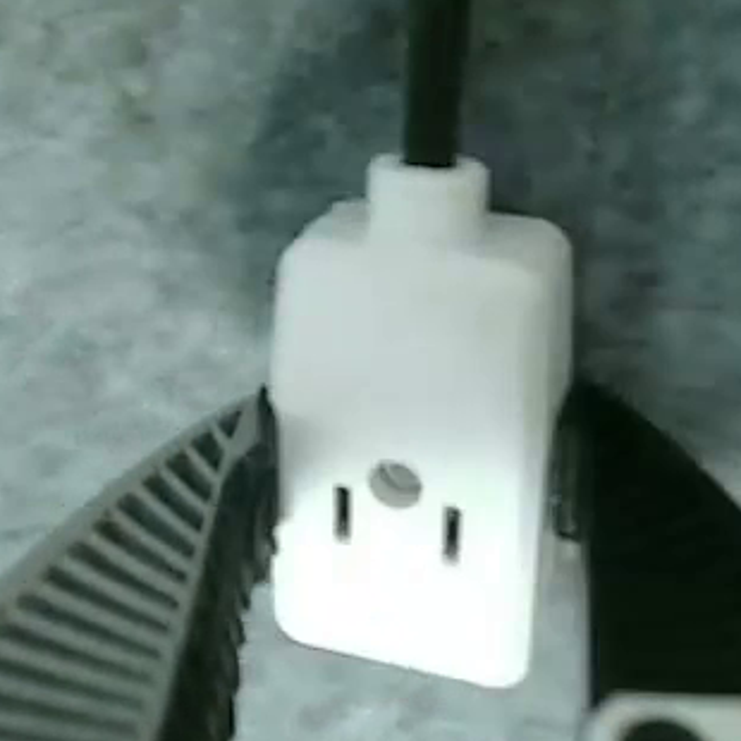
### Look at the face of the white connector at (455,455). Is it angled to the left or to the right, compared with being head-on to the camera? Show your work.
Normal (right, down, forward): x=-0.34, y=0.34, z=-0.88
Result: left

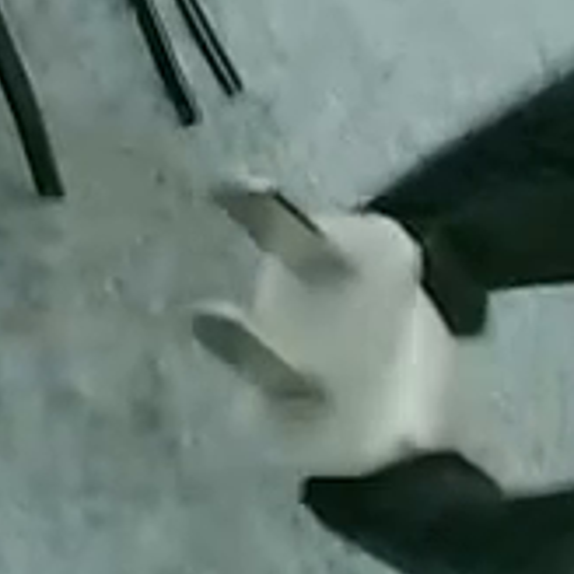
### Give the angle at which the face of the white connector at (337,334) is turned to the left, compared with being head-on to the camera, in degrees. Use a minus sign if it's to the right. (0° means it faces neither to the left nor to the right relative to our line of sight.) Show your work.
Normal (right, down, forward): x=-0.19, y=-0.41, z=-0.89
Result: 10

